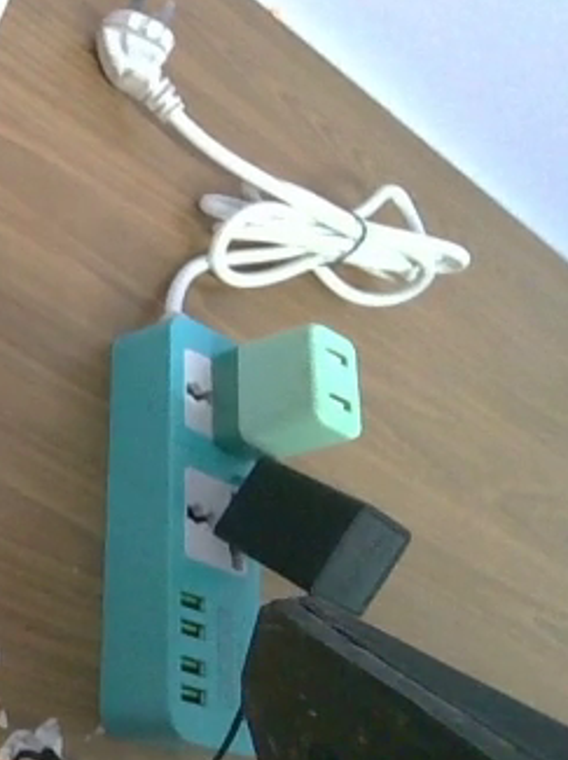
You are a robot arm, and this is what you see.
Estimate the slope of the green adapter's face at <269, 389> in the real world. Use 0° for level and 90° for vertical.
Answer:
90°
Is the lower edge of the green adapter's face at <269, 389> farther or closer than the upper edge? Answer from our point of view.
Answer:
closer
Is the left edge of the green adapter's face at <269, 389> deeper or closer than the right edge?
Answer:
deeper
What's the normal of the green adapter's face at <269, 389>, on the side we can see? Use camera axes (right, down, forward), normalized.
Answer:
[-0.58, -0.32, -0.75]
